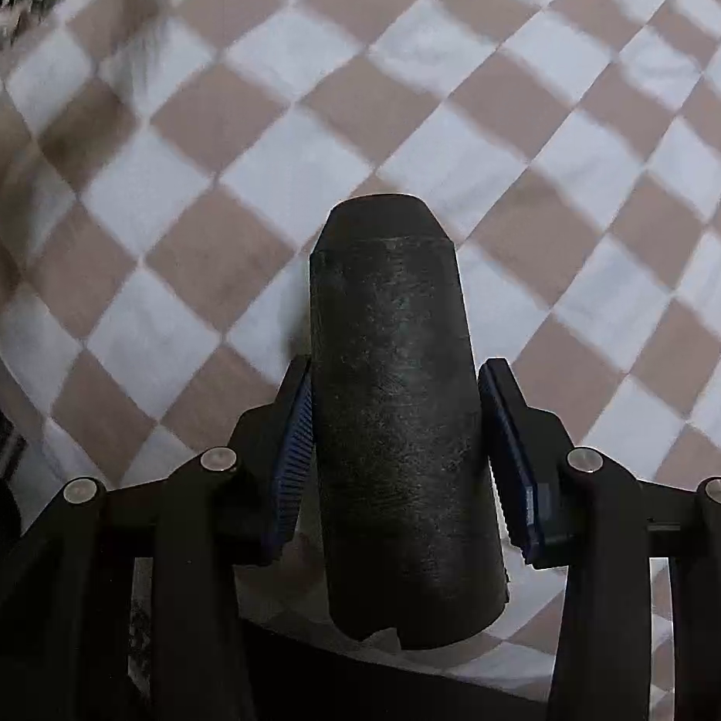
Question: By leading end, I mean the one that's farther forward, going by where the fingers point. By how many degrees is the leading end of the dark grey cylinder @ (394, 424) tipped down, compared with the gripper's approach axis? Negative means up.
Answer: -54

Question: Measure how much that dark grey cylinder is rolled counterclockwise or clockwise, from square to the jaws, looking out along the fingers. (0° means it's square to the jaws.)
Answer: counterclockwise by 7 degrees

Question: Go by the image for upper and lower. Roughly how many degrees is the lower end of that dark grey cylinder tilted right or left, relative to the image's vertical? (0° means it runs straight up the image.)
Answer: right by 6 degrees

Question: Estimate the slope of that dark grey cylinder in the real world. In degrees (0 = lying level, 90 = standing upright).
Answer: 9 degrees

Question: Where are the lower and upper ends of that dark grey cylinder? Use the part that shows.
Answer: (418, 648) and (373, 195)

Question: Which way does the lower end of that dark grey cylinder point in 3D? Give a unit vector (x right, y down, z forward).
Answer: x=0.08, y=0.99, z=-0.14

